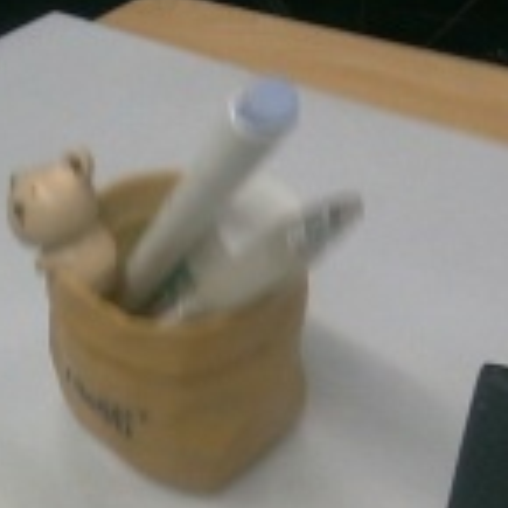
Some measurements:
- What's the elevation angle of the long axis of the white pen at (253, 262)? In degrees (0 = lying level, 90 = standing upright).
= 43 deg
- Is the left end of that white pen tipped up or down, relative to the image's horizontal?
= Down
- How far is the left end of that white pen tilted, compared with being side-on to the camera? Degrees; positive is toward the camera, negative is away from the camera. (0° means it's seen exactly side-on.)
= -58
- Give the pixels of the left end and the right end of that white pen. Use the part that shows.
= (152, 309) and (363, 210)
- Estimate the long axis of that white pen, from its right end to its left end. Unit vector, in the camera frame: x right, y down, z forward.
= [-0.51, 0.25, 0.83]
